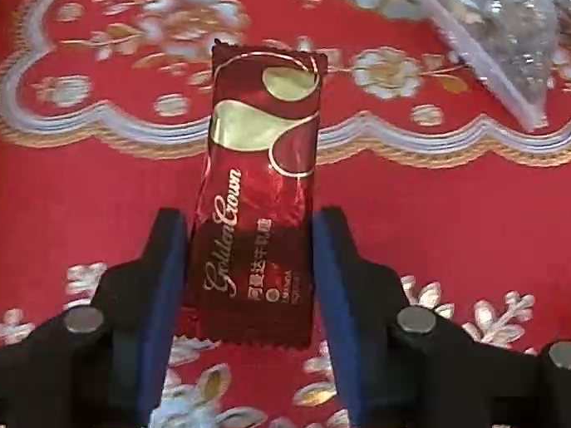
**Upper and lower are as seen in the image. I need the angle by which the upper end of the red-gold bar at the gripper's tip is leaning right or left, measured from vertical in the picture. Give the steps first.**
Ends: upper column 267, row 45; lower column 237, row 343
Result: 6° right.

